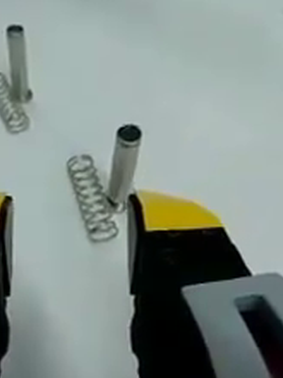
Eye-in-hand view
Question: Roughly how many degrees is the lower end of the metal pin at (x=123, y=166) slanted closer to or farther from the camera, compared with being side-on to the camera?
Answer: 52° farther from the camera.

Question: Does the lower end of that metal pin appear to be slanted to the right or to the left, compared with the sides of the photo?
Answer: To the left.

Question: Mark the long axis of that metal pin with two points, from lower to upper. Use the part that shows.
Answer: (x=115, y=208) and (x=131, y=124)

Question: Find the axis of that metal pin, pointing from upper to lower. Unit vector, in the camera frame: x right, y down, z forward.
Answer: [-0.15, 0.56, 0.81]

